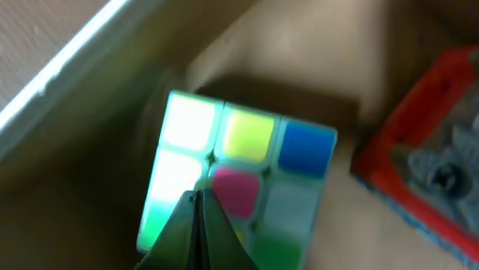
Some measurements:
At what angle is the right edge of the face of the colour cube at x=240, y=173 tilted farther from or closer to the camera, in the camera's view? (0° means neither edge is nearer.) 2 degrees farther from the camera
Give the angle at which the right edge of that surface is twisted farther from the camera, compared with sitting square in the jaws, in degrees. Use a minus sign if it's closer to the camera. -6
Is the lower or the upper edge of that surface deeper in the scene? the lower edge
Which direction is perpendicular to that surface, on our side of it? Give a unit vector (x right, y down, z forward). (0.03, 0.10, -0.99)
